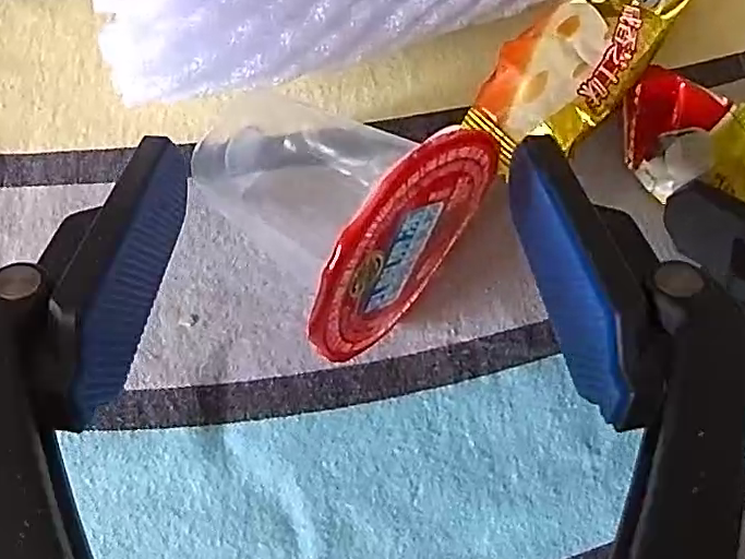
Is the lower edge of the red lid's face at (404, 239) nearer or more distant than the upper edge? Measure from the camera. more distant
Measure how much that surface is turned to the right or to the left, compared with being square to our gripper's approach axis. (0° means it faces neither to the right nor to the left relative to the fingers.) to the right by 44 degrees
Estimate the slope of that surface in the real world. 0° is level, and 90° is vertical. 70 degrees
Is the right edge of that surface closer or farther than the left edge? farther
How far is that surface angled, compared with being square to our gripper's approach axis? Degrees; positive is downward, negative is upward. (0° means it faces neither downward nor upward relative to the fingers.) 12
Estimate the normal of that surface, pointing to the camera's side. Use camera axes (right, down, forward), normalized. [0.71, 0.58, -0.41]
